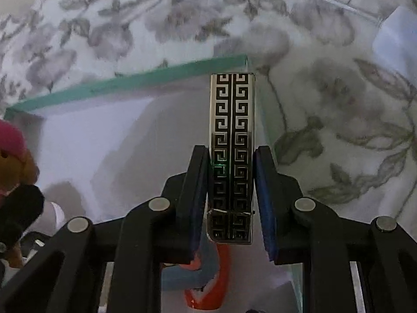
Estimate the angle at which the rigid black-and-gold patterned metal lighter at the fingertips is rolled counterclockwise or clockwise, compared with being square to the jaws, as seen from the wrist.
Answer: 3 deg CW
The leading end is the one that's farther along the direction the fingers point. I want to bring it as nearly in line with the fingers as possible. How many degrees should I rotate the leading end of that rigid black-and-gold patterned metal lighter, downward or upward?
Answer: turn it 57 deg down
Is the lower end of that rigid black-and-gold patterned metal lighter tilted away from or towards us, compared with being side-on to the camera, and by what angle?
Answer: 2 deg towards
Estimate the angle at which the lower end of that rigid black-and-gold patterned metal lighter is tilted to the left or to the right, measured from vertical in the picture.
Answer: 2 deg left
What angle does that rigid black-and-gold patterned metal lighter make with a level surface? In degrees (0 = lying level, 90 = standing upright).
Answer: 13 deg
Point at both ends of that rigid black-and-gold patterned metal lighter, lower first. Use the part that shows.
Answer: 227,244 and 234,71
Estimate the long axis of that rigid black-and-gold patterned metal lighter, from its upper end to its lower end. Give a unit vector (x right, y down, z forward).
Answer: [-0.05, 1.00, -0.04]
